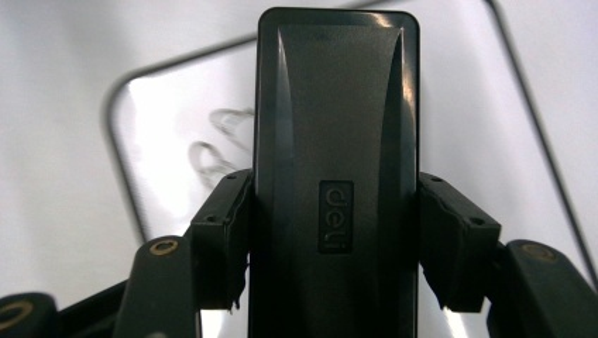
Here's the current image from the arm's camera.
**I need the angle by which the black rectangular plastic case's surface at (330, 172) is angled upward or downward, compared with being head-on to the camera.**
Upward by 2°

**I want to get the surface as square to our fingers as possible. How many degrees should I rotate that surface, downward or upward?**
Turn it downward by 21°

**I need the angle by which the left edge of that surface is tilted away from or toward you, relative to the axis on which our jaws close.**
Away from me by 2°

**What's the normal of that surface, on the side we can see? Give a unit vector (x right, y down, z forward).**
x=-0.03, y=-0.05, z=-1.00

